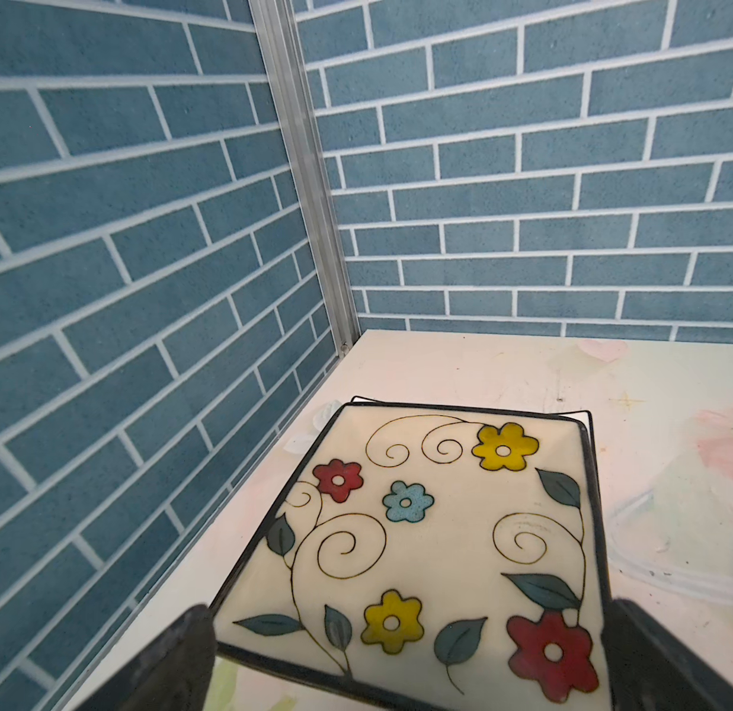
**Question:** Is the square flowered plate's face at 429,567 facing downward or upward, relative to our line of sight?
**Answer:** upward

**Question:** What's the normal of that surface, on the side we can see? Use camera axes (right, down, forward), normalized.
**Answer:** x=-0.17, y=-0.85, z=-0.50

